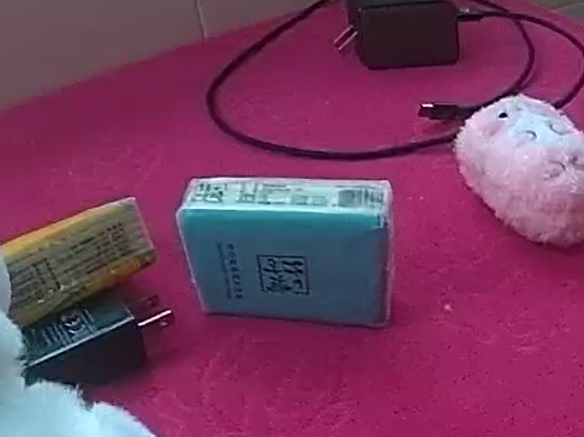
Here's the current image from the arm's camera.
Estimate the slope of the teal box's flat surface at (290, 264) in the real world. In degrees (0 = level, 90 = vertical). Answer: 86°
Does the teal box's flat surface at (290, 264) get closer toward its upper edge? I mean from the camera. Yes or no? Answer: yes
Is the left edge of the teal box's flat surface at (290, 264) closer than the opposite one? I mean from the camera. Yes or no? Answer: no
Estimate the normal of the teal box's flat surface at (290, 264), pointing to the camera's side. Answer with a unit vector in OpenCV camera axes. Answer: [-0.13, 0.61, -0.78]
